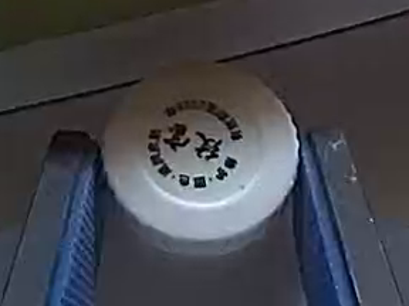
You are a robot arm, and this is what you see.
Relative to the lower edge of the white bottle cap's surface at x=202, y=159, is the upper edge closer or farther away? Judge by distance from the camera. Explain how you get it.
Normal (right, down, forward): [0.03, -0.38, -0.93]
Result: farther away
